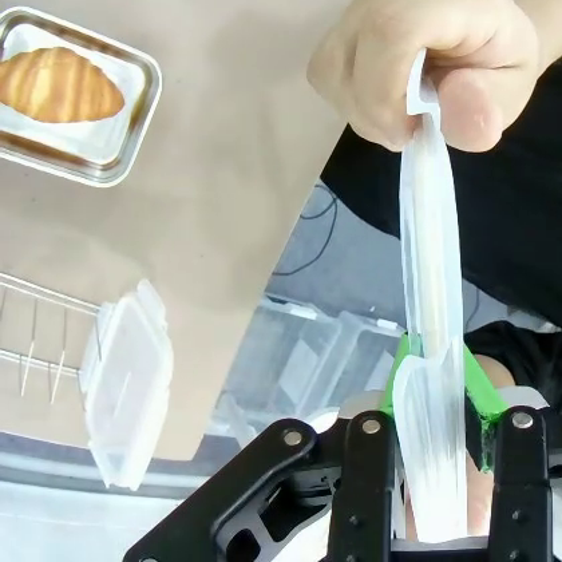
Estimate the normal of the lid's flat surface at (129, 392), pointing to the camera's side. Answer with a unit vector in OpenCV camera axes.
x=-0.73, y=-0.21, z=-0.65
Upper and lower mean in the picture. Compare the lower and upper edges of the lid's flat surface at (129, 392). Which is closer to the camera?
lower
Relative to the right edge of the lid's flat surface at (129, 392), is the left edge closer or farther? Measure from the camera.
farther
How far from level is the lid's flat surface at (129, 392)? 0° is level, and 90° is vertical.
81°
